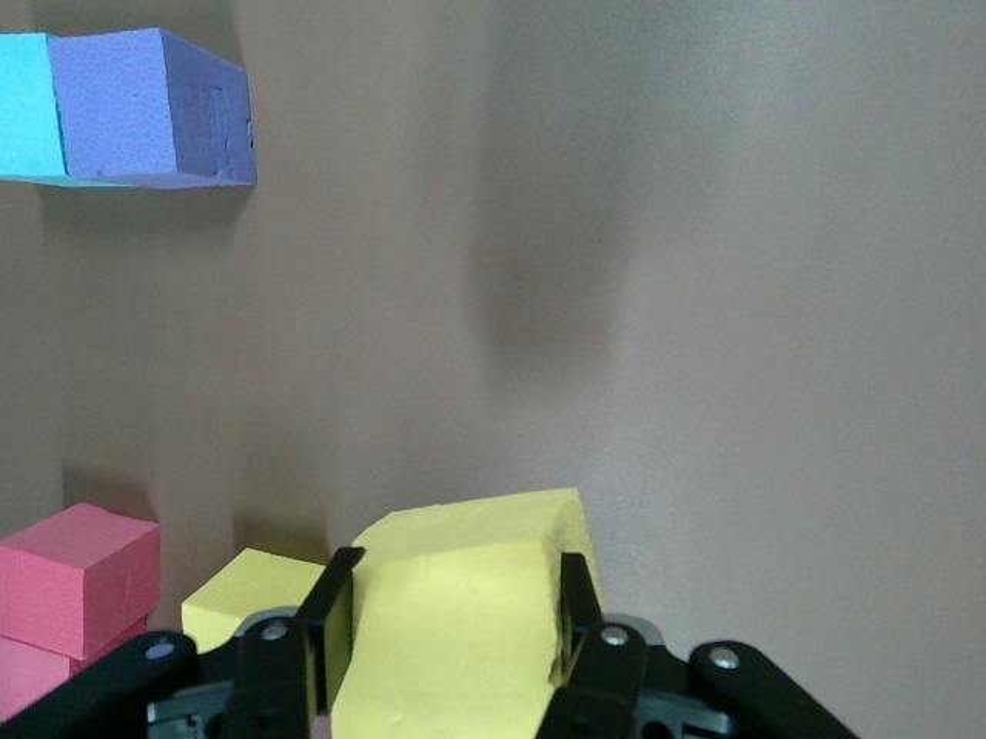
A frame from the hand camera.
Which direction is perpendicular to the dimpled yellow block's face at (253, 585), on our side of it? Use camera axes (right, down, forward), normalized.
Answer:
(0.12, -0.96, -0.25)
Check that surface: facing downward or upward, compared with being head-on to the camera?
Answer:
Up
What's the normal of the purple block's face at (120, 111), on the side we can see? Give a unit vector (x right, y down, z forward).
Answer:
(-0.21, 0.19, -0.96)
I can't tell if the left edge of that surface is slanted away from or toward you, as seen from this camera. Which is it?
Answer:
Away
